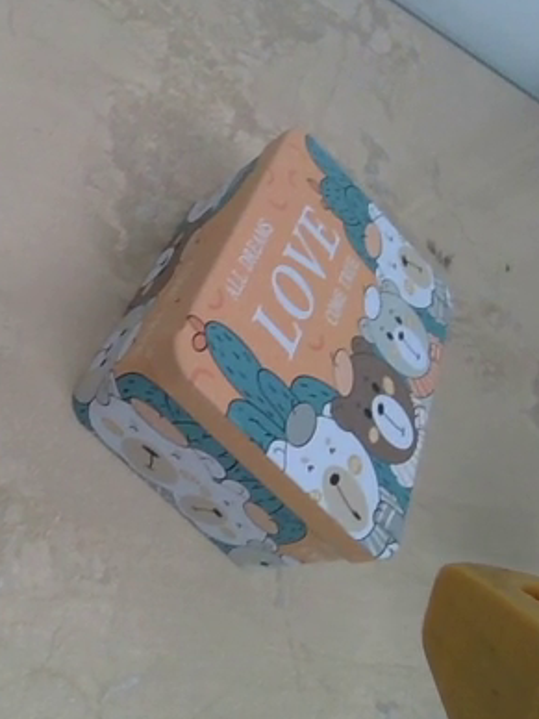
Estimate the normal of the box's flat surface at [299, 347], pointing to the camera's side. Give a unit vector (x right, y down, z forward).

x=0.72, y=-0.32, z=-0.62

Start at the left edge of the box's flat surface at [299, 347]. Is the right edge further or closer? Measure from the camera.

Further

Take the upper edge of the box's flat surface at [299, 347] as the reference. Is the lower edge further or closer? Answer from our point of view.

Closer

